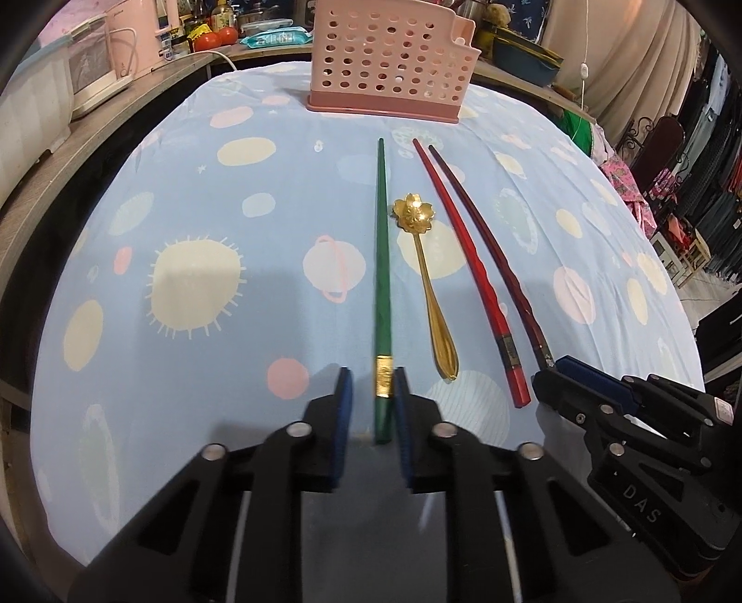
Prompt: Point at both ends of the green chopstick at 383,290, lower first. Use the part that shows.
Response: 383,443 and 380,138

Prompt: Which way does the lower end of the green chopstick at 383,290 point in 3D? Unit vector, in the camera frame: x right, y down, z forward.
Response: [-0.02, 0.87, -0.50]

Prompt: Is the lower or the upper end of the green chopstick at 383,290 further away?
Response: upper

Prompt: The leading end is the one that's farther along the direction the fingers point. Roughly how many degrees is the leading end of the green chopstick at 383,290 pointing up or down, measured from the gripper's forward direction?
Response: 45 degrees up

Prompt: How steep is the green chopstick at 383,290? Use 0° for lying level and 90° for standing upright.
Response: 0 degrees

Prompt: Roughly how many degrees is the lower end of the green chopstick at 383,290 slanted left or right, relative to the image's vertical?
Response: 0 degrees

